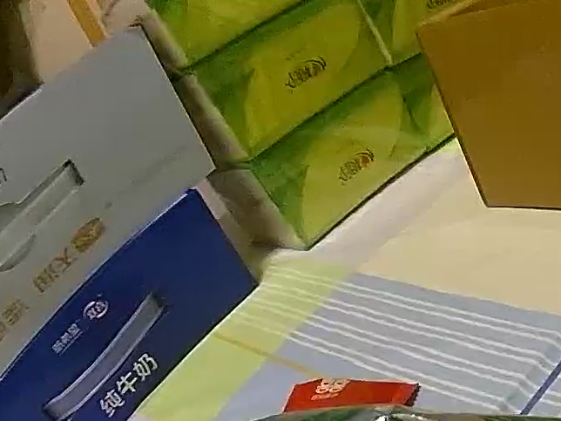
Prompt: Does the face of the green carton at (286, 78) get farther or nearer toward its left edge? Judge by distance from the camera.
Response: nearer

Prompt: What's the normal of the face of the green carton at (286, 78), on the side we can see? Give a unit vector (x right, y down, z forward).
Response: [0.45, 0.01, -0.89]

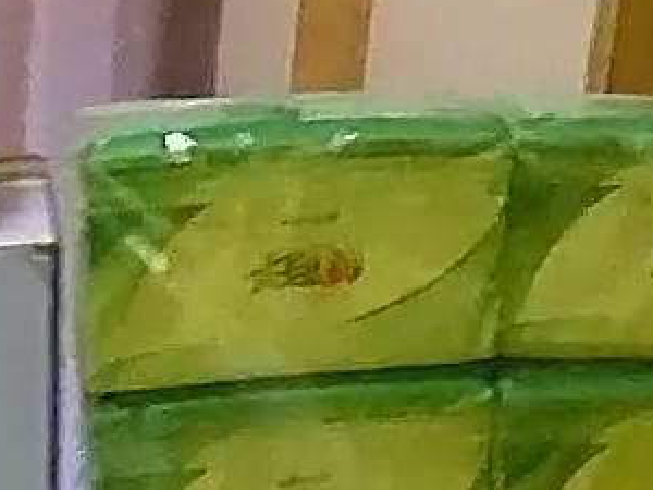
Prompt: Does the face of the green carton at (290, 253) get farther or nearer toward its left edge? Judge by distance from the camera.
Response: nearer

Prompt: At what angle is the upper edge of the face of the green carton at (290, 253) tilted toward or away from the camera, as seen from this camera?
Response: 8° toward

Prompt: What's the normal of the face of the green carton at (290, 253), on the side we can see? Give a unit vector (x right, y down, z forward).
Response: [0.18, 0.13, -0.97]

